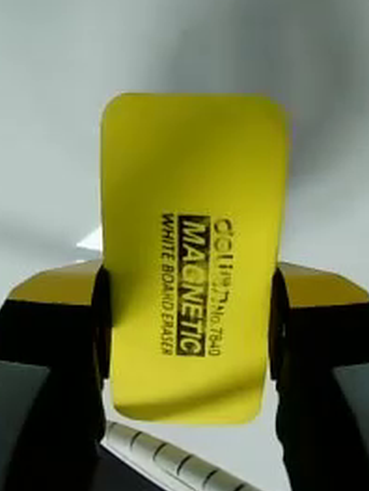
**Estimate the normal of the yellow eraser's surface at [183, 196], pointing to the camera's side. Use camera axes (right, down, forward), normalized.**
x=-0.04, y=0.30, z=-0.95

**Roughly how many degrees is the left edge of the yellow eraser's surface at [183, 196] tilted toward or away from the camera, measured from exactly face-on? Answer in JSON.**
{"direction": "away", "degrees": 3}

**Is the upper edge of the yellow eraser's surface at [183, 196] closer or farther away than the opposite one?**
closer

